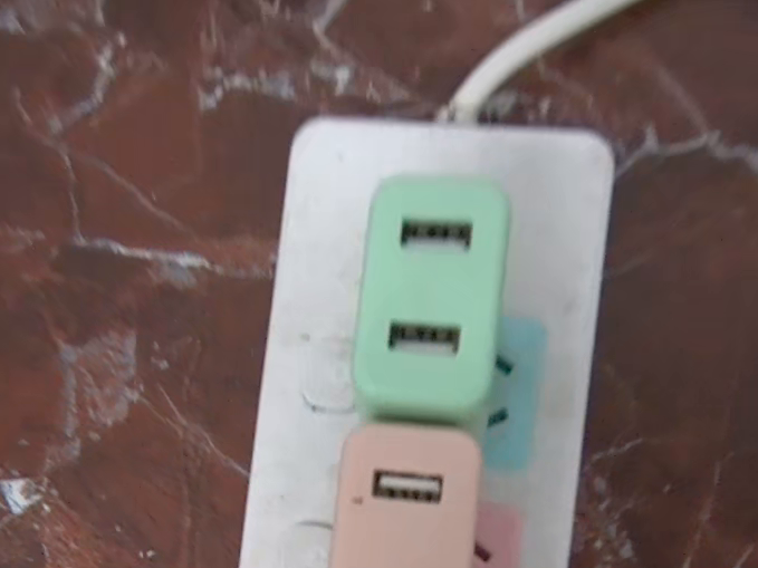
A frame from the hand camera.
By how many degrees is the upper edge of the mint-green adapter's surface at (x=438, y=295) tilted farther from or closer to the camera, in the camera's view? Farther from the camera by 24 degrees
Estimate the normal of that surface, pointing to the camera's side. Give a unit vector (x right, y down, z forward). [-0.07, -0.42, -0.90]
